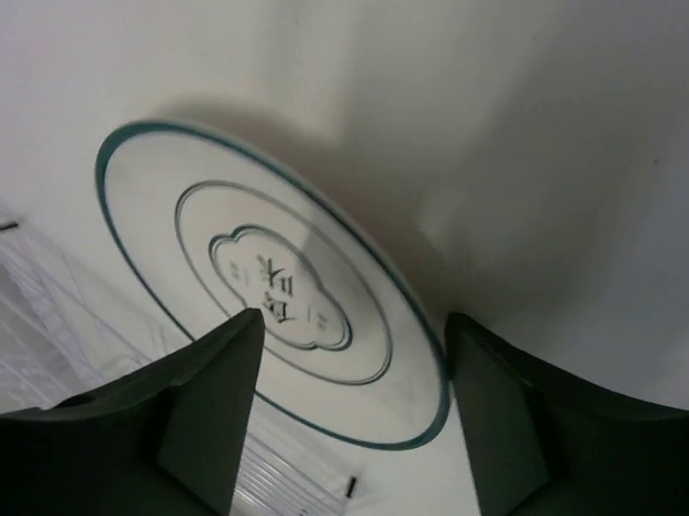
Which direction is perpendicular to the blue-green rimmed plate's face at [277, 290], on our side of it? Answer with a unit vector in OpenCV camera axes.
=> (-0.53, 0.60, -0.60)
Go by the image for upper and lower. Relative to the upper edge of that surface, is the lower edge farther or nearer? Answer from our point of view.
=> Farther
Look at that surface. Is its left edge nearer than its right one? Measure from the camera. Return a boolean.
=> False
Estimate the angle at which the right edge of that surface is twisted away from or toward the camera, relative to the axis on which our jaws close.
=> Toward by 31 degrees
